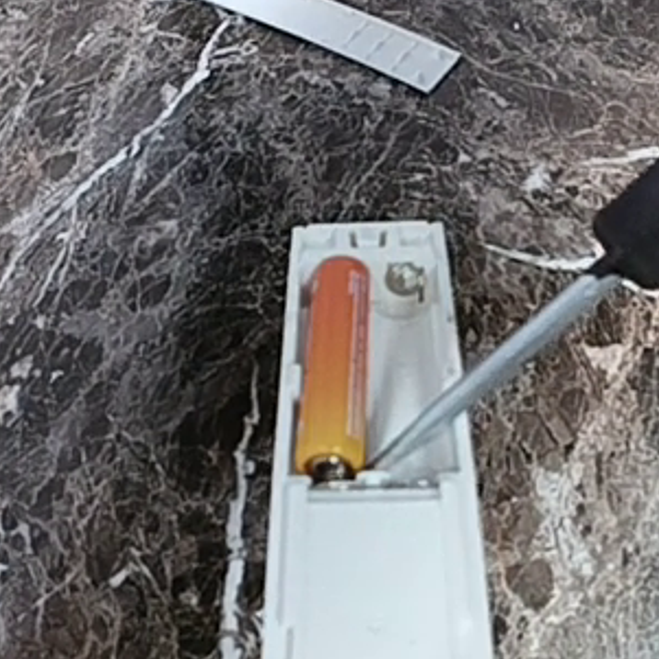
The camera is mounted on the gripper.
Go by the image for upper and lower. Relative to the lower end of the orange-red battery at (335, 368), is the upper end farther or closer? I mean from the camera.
farther
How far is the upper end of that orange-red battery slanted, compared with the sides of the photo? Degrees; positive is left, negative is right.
-2
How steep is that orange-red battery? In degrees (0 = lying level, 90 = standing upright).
19 degrees
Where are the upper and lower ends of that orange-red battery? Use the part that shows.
(340, 257) and (332, 479)
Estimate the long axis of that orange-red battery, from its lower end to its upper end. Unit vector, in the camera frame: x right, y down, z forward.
x=0.03, y=-0.72, z=0.69
